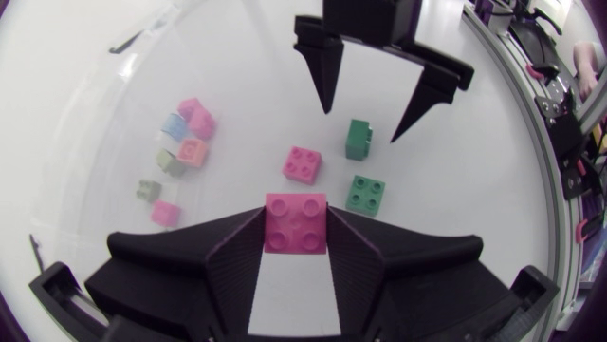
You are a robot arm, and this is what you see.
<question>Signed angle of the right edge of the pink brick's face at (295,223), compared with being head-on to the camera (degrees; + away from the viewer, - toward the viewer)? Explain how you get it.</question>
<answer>Normal (right, down, forward): (0.00, -0.23, -0.97)
Result: -2</answer>
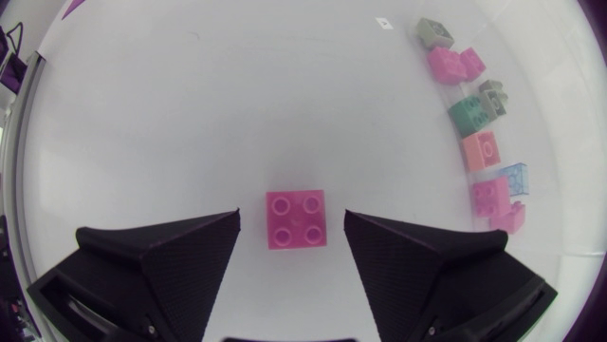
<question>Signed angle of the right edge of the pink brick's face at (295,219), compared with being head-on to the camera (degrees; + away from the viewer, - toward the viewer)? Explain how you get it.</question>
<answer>Normal (right, down, forward): (0.09, -0.18, -0.98)
Result: 3</answer>
